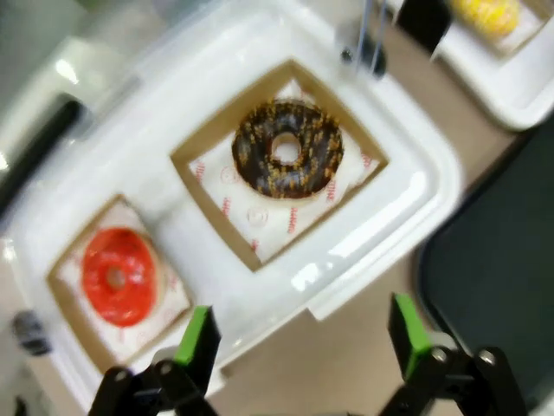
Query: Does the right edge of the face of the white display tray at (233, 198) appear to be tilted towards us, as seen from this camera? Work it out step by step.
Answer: Normal (right, down, forward): (-0.14, -0.14, -0.98)
Result: Yes
